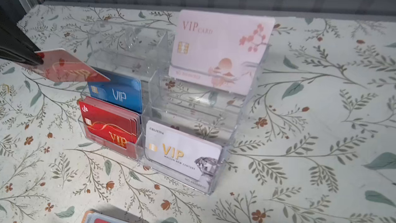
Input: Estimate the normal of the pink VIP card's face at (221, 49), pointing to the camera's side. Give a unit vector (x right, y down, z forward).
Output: x=-0.34, y=0.11, z=-0.93
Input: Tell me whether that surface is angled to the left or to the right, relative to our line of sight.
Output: Left.
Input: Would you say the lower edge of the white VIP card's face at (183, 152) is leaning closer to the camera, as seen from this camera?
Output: No.
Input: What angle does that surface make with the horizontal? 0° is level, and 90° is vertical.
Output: 64 degrees.
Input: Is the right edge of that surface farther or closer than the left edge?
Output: Closer.
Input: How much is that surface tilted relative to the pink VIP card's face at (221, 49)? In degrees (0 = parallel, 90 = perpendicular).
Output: 12 degrees.
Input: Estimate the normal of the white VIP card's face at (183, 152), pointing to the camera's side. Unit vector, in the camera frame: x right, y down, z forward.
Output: x=-0.37, y=0.31, z=-0.87
